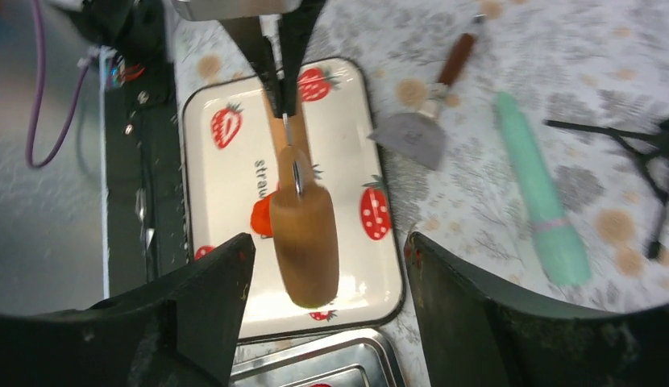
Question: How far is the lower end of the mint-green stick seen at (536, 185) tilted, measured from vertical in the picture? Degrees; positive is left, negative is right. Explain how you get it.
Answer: Ends: lower (570, 286); upper (504, 90)
Result: -19

